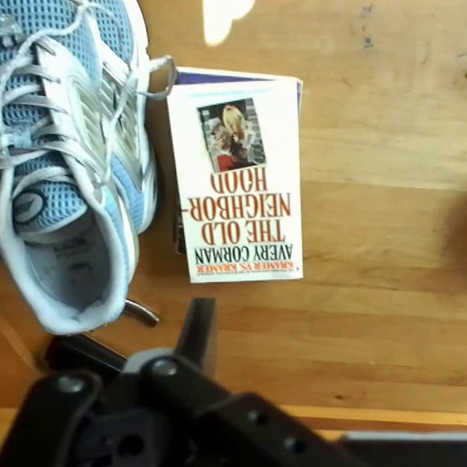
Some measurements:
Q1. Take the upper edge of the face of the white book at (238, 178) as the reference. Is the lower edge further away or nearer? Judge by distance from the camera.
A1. further away

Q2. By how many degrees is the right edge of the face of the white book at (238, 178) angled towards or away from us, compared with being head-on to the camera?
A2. towards us by 2 degrees

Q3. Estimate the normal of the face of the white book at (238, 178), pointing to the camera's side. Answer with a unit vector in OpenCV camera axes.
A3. [-0.05, 0.38, -0.93]

